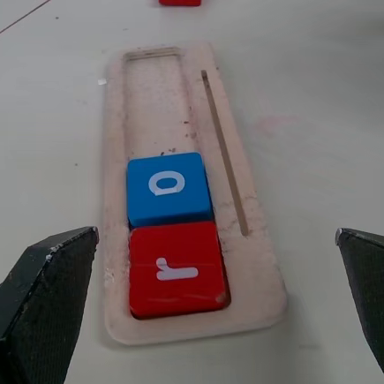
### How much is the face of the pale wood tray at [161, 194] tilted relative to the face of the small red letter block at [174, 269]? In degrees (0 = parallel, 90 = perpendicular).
2°

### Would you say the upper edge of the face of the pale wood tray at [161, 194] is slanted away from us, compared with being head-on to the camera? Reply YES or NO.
YES

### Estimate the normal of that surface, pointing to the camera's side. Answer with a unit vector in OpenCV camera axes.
[0.01, -0.62, -0.78]

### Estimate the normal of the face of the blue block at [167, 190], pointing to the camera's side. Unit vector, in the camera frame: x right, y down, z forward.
[-0.01, -0.64, -0.77]

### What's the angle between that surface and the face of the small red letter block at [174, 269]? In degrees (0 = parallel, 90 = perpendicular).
1°

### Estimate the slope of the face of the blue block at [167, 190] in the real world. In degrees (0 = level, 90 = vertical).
2°

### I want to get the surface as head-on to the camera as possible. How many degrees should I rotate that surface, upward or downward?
turn it 40° down

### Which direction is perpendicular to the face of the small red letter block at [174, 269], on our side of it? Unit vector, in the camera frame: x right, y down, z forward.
[-0.02, -0.63, -0.78]

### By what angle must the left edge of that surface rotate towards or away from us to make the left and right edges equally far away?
turn it 4° towards us

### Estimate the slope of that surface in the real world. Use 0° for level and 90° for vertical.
2°

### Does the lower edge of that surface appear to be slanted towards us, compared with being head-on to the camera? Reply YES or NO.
YES

